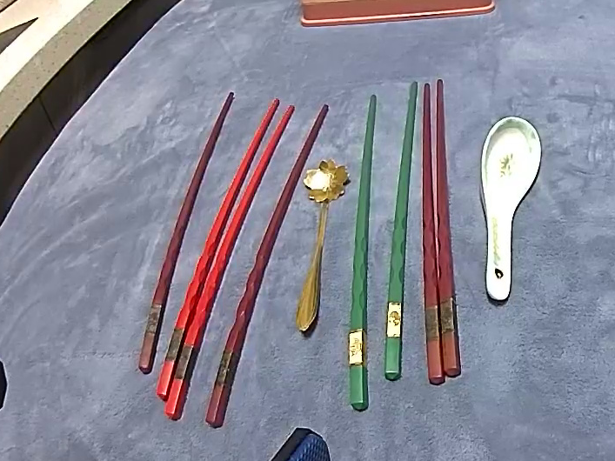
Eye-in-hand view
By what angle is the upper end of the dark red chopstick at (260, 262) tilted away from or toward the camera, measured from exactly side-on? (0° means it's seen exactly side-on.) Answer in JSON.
{"direction": "away", "degrees": 36}

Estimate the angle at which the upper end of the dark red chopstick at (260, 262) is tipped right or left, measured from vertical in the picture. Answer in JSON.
{"direction": "right", "degrees": 20}

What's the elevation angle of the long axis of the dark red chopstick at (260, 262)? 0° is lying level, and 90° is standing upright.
0 degrees

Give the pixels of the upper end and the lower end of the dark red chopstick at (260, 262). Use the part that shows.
(326, 104) and (212, 426)

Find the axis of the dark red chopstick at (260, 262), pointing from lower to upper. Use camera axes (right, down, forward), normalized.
(0.26, -0.75, 0.60)

